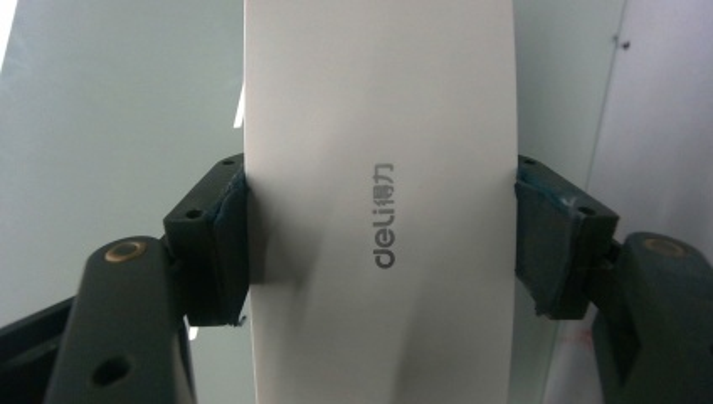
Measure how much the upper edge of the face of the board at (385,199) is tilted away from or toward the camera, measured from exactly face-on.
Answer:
4 deg toward the camera.
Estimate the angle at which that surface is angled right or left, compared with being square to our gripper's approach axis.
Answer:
3 deg left.
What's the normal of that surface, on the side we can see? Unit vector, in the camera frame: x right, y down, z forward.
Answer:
[-0.05, 0.08, -1.00]
